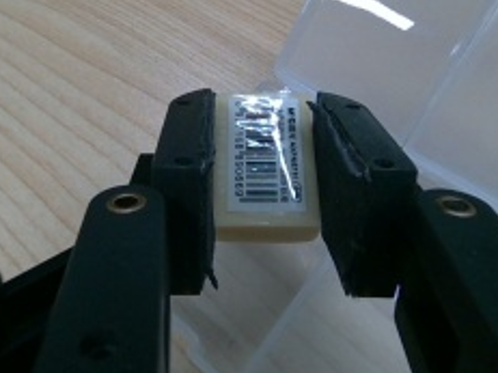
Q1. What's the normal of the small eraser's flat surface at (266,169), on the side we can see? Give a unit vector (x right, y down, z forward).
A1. [0.06, -0.35, -0.93]

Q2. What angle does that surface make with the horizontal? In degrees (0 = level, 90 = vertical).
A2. 5 degrees

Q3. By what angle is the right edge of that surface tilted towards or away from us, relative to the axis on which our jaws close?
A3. 0 degrees

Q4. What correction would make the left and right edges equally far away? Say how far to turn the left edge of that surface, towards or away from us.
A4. Turn it 6 degrees away from us

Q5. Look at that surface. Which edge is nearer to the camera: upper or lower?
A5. The lower edge

